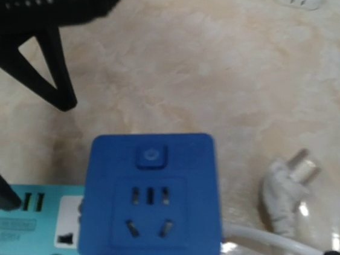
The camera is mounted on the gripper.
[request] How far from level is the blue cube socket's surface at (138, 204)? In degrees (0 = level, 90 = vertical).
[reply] 2 degrees
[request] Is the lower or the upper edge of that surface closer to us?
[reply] the lower edge
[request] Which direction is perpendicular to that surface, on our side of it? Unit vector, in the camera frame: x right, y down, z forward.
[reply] (-0.03, -0.56, -0.83)
